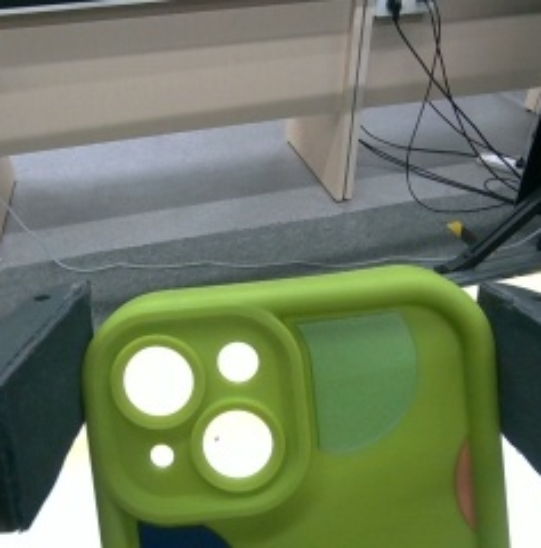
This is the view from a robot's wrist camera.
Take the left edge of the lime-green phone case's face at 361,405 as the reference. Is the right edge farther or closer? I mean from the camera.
Farther

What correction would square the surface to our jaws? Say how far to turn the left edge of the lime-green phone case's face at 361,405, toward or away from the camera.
Turn it away from the camera by 2 degrees

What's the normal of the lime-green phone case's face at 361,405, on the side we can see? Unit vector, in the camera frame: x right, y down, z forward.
x=0.09, y=0.06, z=-0.99

